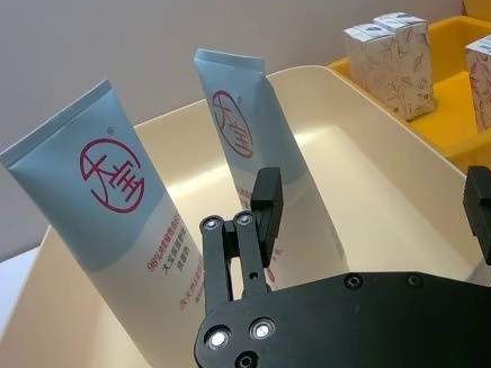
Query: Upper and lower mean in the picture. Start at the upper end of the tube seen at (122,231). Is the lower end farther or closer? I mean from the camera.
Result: Farther
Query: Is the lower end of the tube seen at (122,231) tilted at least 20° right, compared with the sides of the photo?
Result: Yes
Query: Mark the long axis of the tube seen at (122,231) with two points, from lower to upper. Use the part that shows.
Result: (197,359) and (48,102)
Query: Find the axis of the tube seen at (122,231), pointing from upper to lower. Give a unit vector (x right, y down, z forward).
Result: x=0.41, y=0.85, z=0.32
